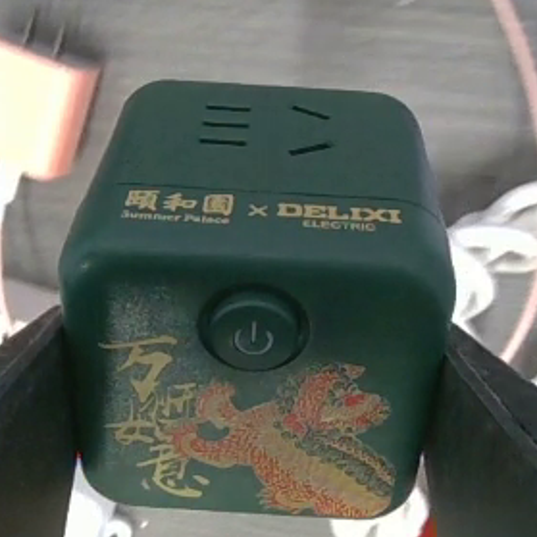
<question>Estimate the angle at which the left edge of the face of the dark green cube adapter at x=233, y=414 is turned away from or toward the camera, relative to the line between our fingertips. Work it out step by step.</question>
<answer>Normal (right, down, forward): (-0.04, 0.56, -0.83)
Line between the fingertips: (1.00, 0.01, 0.00)
Result: Away from the camera by 2°</answer>
